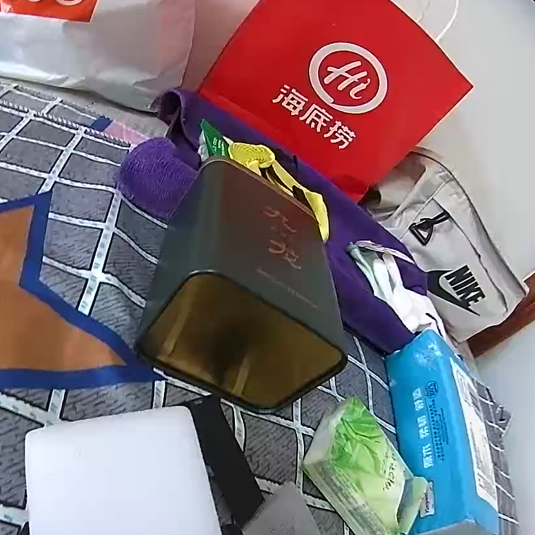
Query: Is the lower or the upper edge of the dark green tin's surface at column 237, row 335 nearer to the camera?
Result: Upper.
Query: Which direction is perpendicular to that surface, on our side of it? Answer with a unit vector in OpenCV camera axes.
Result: x=0.01, y=0.60, z=-0.80
